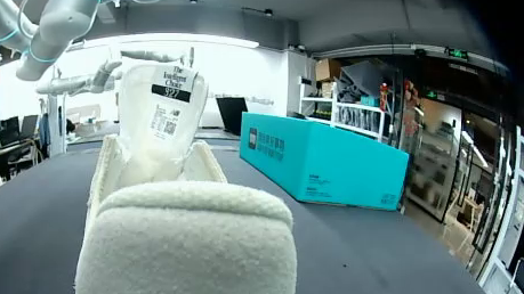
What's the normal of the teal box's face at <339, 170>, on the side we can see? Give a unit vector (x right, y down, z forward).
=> [0.36, 0.19, -0.91]
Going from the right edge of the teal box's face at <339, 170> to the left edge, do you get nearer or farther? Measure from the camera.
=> Nearer.
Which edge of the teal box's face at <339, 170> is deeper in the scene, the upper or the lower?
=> Lower.
